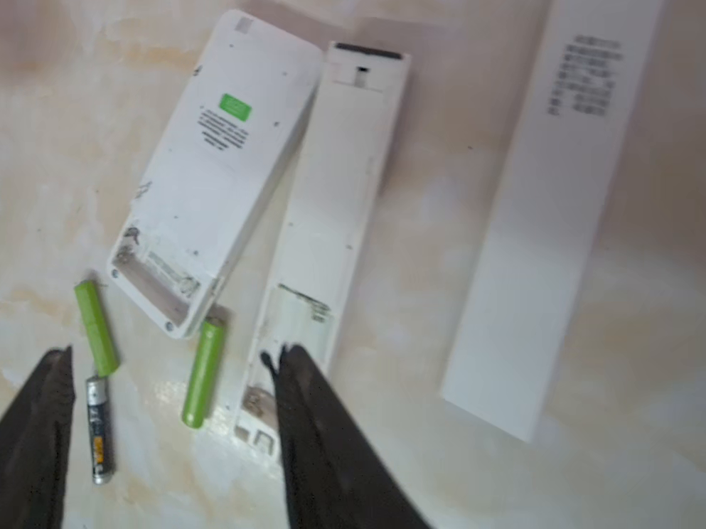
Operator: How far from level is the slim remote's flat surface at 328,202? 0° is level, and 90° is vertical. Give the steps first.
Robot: Normal (right, down, forward): (-0.18, 0.12, -0.98)
Up: (-0.17, 0.12, -0.98)
Result: 1 deg
